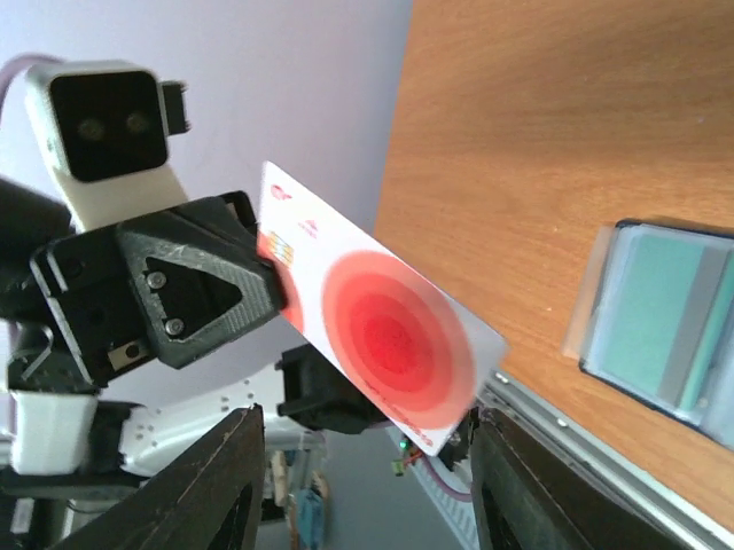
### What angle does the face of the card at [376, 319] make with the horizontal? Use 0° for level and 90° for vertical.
33°

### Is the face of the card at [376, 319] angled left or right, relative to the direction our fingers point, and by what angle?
Left by 43°

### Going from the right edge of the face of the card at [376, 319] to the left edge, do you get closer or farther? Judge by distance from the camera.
Farther

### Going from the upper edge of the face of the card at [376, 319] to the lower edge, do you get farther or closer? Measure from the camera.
Farther

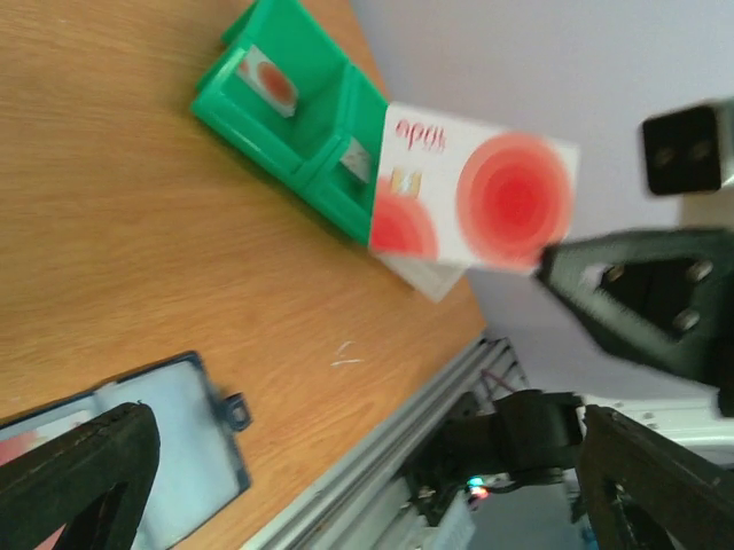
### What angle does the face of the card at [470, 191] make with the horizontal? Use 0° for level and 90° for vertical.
45°

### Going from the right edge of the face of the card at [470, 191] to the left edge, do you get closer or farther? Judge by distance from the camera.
Closer

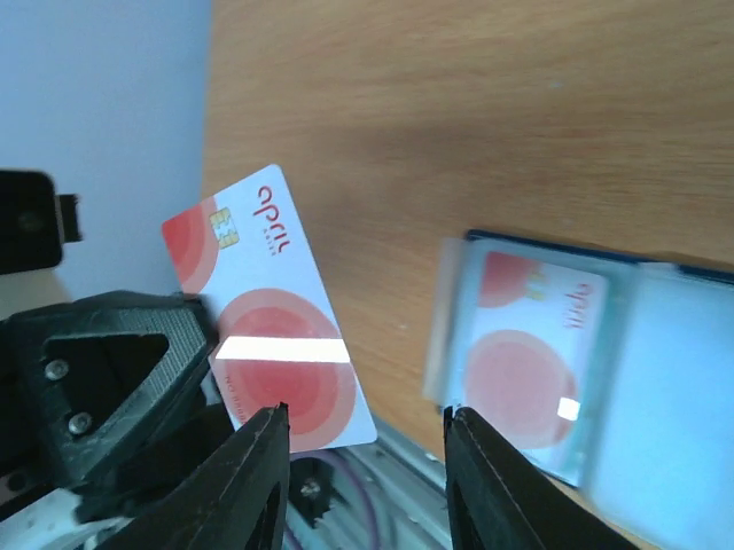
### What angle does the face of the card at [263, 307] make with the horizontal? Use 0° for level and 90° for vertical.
29°

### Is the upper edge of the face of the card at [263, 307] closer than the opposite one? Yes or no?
Yes

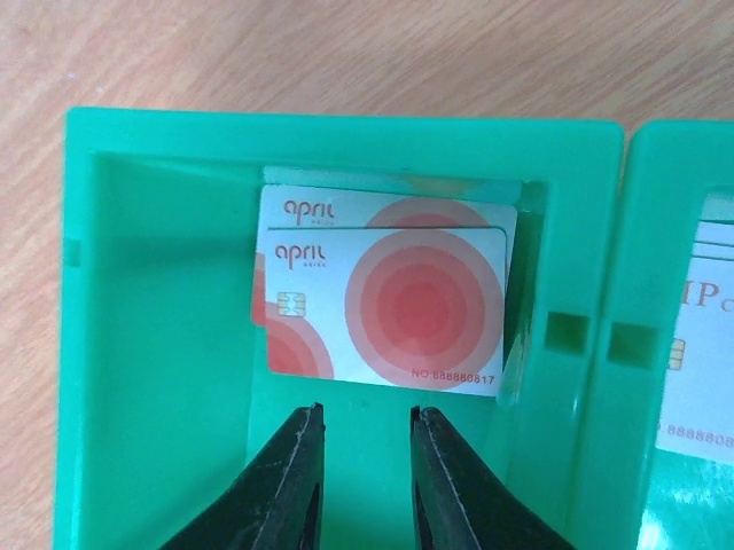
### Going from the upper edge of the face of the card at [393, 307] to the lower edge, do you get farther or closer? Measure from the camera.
Farther

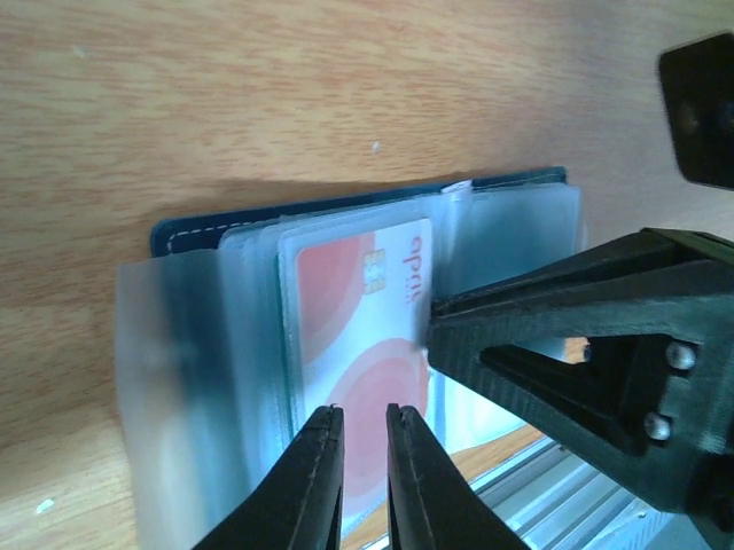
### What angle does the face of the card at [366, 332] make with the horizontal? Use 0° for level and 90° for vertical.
3°

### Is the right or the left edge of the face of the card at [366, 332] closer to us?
The left edge

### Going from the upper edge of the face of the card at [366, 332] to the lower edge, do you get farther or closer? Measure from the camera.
Farther

